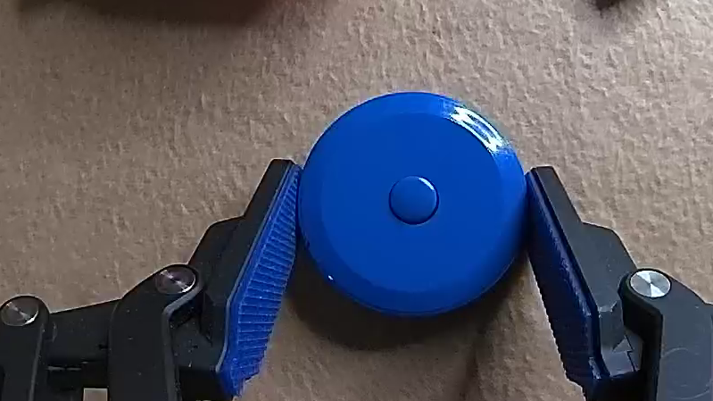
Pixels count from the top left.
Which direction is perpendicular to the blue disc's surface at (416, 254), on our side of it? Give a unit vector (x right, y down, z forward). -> [-0.07, -0.10, -0.99]
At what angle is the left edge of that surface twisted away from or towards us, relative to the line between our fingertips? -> 1 degree towards us.
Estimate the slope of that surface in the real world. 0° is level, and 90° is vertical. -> 2 degrees.
